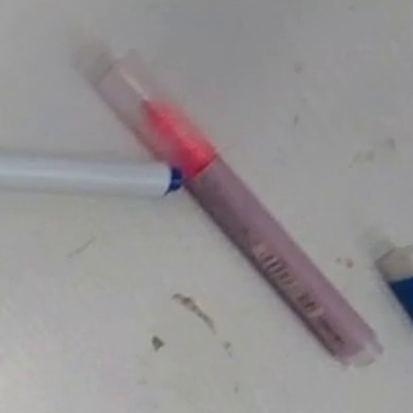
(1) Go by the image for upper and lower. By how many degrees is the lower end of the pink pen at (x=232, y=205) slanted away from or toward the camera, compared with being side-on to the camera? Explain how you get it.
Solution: Ends: lower (x=370, y=362); upper (x=96, y=52)
Axis, upper to lower (right, down, forward): [0.65, 0.75, 0.13]
Result: Away from the camera by 9 degrees.
